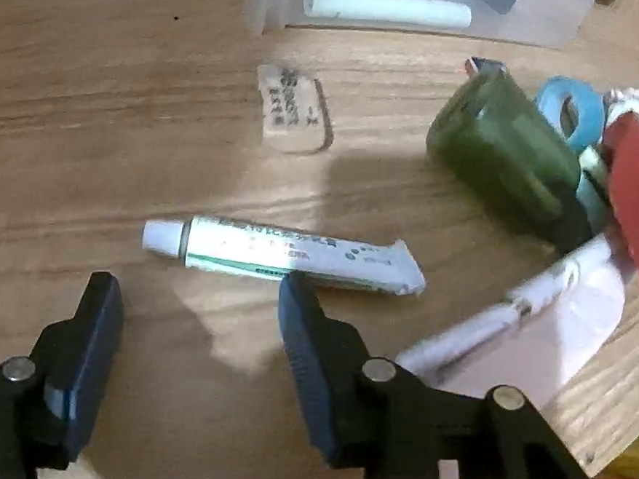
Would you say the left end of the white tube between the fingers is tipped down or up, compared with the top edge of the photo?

Up

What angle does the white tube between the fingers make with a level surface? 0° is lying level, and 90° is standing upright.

1 degree

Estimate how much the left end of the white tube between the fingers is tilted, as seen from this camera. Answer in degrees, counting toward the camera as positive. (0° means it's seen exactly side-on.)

9

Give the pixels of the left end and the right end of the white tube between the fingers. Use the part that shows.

(143, 231) and (427, 273)

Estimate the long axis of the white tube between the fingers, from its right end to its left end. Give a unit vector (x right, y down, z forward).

[-0.97, -0.15, -0.20]

